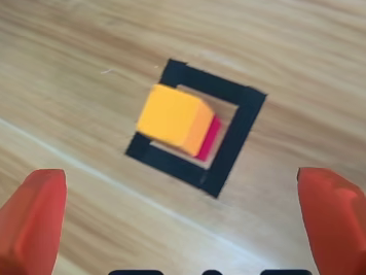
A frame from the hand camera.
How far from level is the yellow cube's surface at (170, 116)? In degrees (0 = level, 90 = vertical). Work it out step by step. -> Normal (right, down, forward): (-0.29, -0.23, -0.93)
Up: (-0.31, -0.19, -0.93)
Result: 3°
